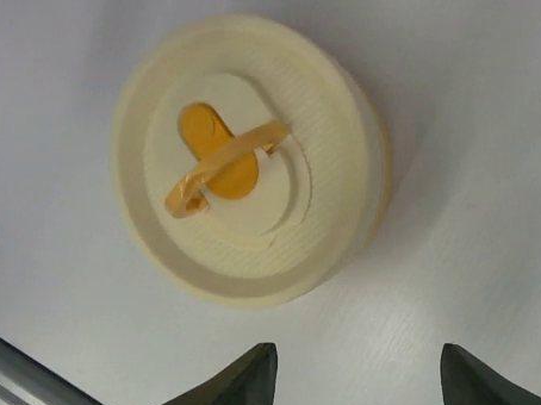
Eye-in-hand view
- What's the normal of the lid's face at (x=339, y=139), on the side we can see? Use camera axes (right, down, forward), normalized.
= (-0.38, 0.06, -0.92)
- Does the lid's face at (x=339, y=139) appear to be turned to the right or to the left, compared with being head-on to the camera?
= left
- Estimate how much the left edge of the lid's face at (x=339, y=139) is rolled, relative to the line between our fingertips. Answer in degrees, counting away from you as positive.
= 12
